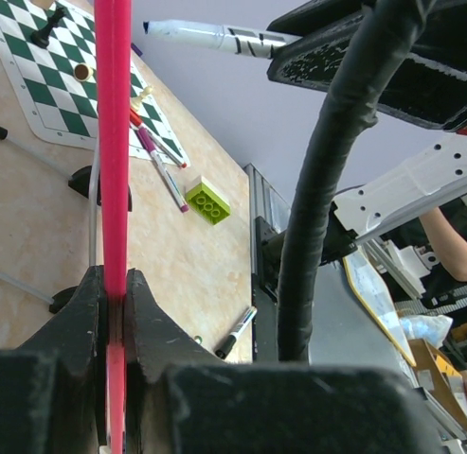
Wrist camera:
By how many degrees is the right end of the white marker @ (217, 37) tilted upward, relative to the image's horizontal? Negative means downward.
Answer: -9
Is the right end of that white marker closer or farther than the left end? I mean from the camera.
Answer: Farther.
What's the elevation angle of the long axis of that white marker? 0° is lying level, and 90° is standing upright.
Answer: 32 degrees.
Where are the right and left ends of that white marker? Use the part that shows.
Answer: (296, 50) and (143, 26)
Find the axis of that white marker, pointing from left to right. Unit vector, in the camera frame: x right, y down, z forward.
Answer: [0.90, 0.06, 0.43]
